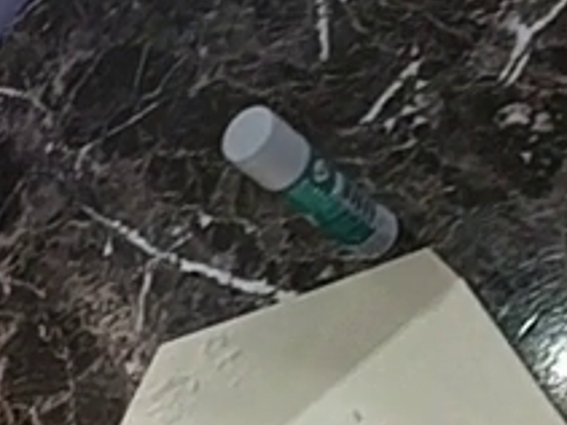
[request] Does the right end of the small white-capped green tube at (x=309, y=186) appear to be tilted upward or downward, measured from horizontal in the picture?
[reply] Down
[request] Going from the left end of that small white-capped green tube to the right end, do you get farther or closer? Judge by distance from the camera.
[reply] Farther
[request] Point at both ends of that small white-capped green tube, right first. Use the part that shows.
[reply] (x=389, y=251) and (x=229, y=121)
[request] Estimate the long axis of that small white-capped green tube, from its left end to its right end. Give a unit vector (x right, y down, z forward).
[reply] [0.60, 0.45, 0.66]
